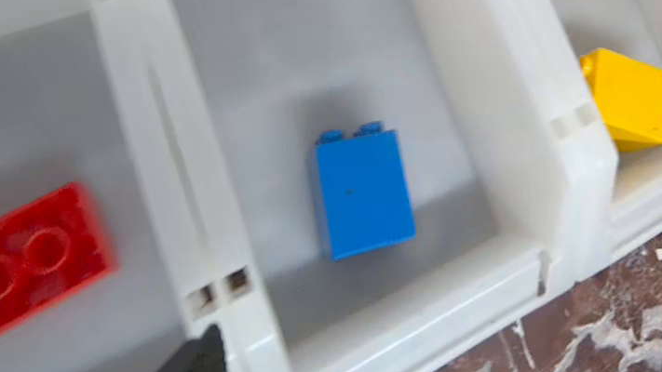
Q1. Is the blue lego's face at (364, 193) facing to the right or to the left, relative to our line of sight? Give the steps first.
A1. Normal (right, down, forward): (0.14, -0.10, -0.99)
Result: to the right

